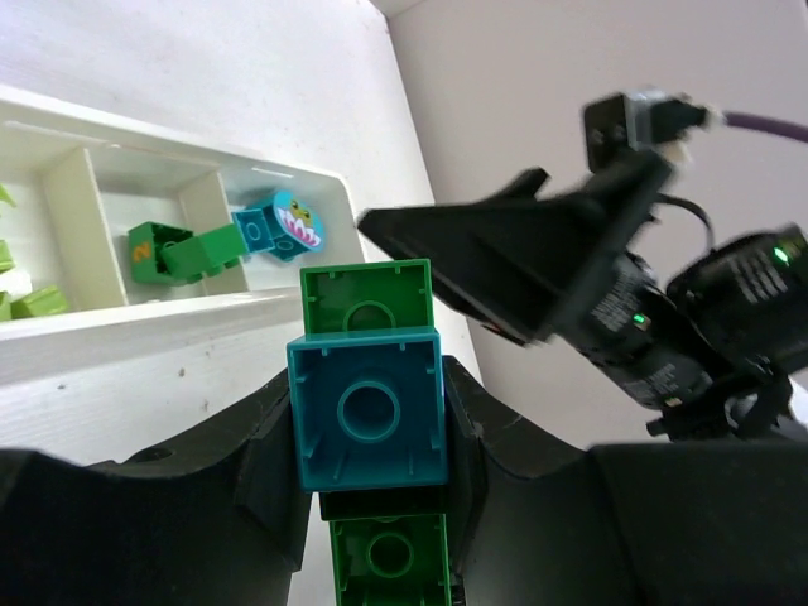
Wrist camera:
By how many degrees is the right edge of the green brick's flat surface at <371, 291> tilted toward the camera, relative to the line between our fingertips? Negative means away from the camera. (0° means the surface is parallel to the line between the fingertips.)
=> -4
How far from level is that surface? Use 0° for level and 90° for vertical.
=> 62°
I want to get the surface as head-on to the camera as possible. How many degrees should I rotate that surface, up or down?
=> Turn it 3° down
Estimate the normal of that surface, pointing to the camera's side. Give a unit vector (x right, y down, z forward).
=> (0.05, -0.02, -1.00)
